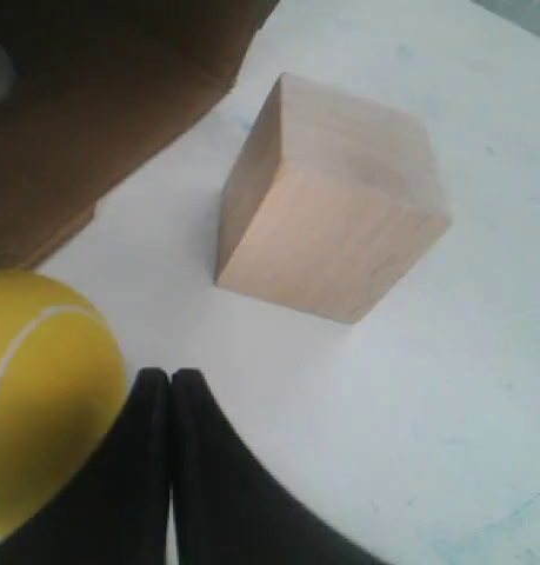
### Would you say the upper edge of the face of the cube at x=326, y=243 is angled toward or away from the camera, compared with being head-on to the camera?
toward the camera

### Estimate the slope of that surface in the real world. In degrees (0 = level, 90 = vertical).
89 degrees

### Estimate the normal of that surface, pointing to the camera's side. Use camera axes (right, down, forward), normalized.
[0.02, 0.74, -0.67]

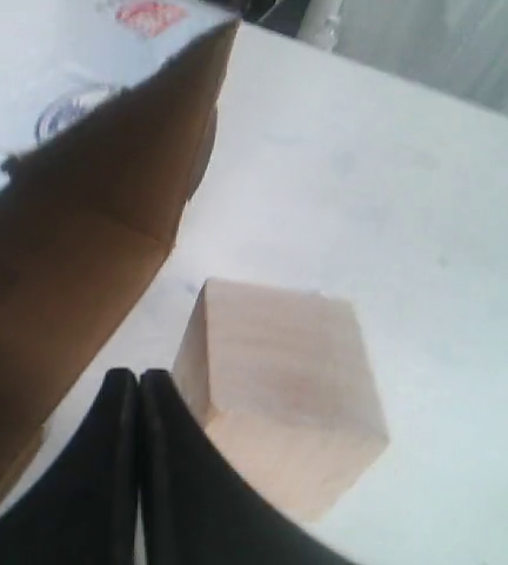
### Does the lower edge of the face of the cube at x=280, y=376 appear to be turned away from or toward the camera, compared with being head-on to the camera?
toward the camera

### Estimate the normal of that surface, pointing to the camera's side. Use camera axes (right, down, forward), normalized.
[0.31, -0.68, -0.66]

